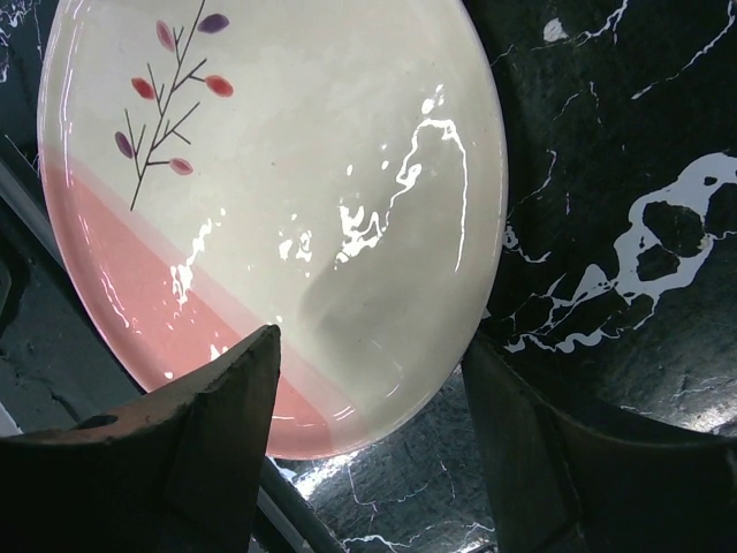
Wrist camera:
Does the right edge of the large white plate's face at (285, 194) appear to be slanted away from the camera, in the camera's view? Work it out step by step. Normal (right, down, forward): x=-0.41, y=0.19, z=-0.89
Result: nope
